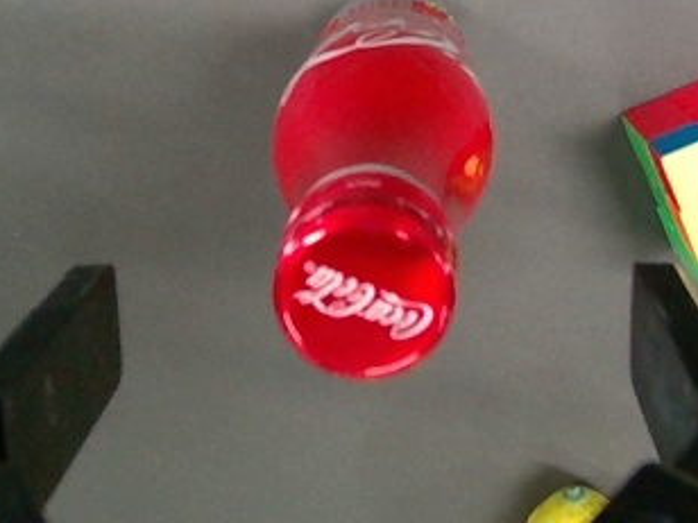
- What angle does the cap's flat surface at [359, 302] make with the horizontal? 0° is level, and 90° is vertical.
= 4 degrees.
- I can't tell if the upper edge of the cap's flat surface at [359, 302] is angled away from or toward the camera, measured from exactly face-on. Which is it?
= Toward.
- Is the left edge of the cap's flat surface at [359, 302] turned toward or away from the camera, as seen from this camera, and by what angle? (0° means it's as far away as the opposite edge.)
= Away by 7 degrees.
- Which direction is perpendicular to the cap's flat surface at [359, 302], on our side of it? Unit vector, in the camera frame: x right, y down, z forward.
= (-0.12, 0.39, -0.91)
